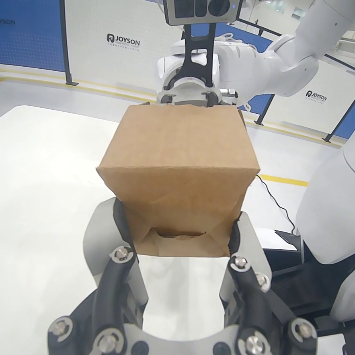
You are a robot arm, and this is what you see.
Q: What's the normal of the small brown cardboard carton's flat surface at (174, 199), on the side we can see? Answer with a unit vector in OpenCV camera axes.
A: [-0.06, 0.65, -0.76]
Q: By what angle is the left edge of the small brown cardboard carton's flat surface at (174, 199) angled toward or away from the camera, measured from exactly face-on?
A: away from the camera by 6°
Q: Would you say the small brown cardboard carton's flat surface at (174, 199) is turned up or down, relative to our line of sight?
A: down
